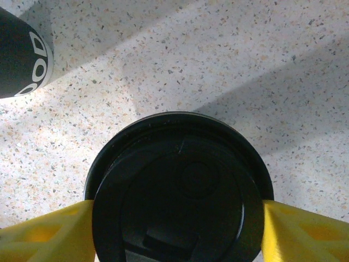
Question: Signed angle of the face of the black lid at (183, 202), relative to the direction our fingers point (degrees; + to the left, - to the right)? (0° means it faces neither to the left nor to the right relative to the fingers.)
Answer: -1

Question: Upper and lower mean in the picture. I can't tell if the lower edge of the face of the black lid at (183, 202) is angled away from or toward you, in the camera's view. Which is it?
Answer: away

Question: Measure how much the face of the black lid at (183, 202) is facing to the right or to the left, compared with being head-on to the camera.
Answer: 3° right

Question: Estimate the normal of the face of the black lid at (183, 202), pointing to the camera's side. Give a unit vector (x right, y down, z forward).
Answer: x=0.01, y=0.11, z=-0.99

